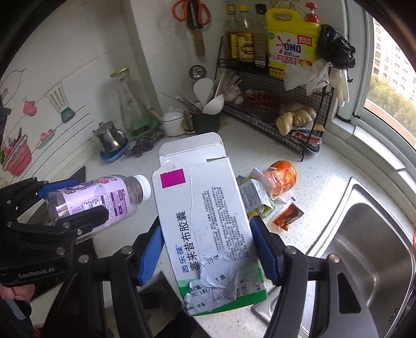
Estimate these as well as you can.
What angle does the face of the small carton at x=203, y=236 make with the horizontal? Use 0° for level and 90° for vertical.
21°
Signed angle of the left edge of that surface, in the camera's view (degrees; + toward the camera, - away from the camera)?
-7
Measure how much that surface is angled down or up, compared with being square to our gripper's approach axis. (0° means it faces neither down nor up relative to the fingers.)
Up by 34°
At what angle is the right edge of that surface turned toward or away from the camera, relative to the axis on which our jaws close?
Toward by 5°
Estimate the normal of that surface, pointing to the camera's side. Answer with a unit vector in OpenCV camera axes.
x=-0.09, y=-0.38, z=-0.92
